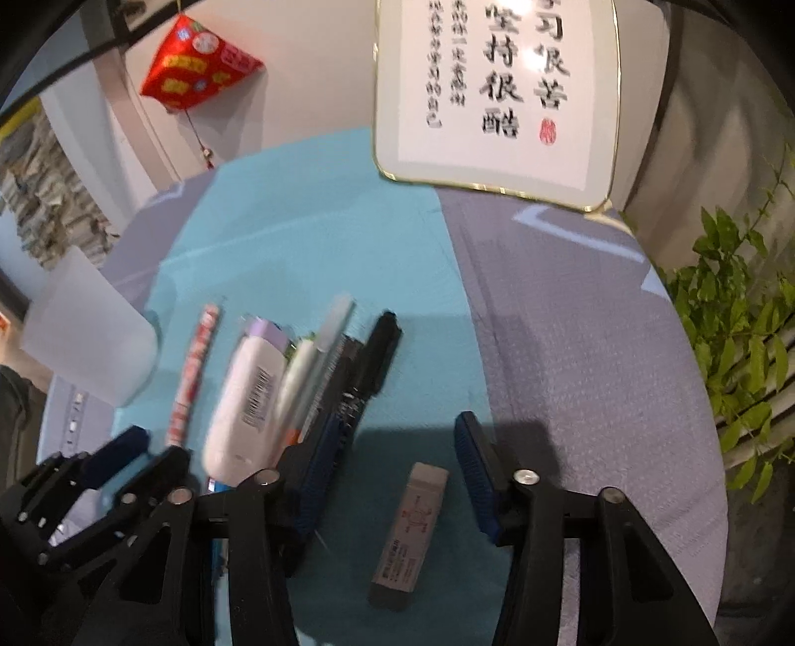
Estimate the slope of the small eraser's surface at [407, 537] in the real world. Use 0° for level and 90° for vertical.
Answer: 2 degrees
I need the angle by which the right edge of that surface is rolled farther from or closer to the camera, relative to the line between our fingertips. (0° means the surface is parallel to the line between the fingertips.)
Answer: 6 degrees closer to the camera
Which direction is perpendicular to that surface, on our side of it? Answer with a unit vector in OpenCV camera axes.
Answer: x=-0.09, y=-0.56, z=-0.82
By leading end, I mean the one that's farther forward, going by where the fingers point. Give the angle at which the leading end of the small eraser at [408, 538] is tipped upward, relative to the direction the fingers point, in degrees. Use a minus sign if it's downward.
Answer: 46
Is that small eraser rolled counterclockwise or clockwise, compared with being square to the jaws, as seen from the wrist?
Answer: Clockwise
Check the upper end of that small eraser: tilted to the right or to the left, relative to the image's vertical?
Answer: To the right
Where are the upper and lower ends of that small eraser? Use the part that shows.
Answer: [431, 465] and [383, 609]
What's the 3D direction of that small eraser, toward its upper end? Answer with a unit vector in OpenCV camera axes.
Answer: x=0.29, y=-0.80, z=0.52
